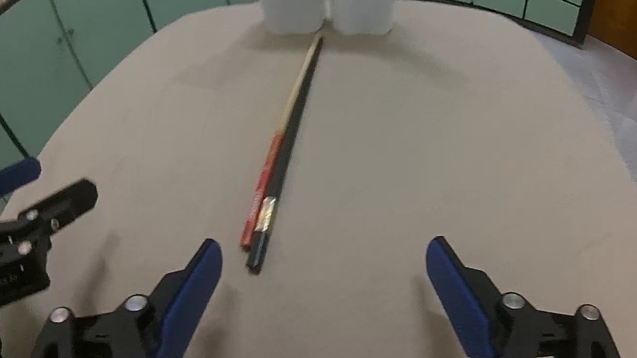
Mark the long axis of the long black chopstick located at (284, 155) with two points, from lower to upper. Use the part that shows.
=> (251, 272) and (321, 38)
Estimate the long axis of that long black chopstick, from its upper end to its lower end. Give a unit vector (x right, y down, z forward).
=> [-0.14, 0.77, -0.62]
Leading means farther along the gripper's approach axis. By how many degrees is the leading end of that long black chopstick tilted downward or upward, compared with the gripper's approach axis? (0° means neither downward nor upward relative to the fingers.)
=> 32° upward.
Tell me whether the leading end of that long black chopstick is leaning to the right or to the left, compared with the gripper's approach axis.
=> To the right.
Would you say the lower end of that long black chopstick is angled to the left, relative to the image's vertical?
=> Yes.
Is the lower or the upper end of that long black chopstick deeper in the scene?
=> The upper end.
